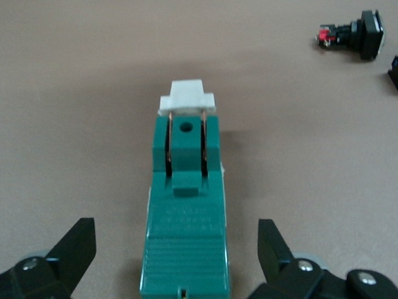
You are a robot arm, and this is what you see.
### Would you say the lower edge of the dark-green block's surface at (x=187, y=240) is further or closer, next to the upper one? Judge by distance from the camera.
Closer

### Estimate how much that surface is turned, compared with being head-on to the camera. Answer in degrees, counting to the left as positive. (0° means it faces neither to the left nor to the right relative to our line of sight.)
4

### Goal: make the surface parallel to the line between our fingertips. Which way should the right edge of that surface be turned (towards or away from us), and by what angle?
Turn it 2° away from us

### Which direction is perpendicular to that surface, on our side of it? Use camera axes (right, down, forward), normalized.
x=-0.03, y=-0.60, z=-0.80

